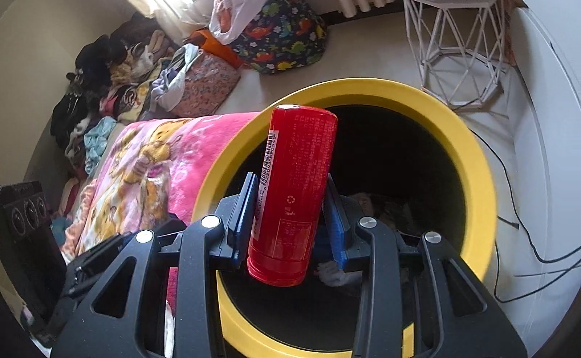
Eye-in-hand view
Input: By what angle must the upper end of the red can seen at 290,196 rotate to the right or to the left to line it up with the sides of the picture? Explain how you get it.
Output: Ends: upper 304,105; lower 275,286
Result: turn it 9 deg to the left
